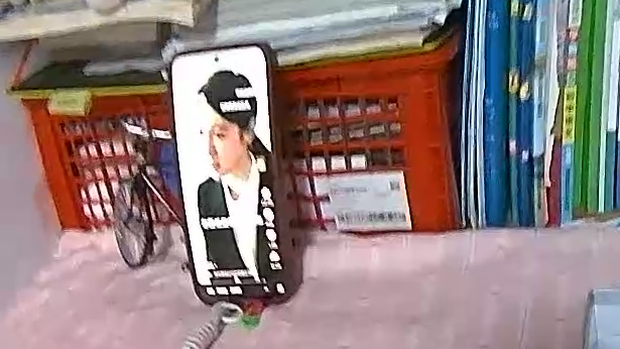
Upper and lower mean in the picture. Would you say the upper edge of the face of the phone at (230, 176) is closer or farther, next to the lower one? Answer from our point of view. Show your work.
Normal (right, down, forward): [-0.32, 0.22, -0.92]
Result: closer
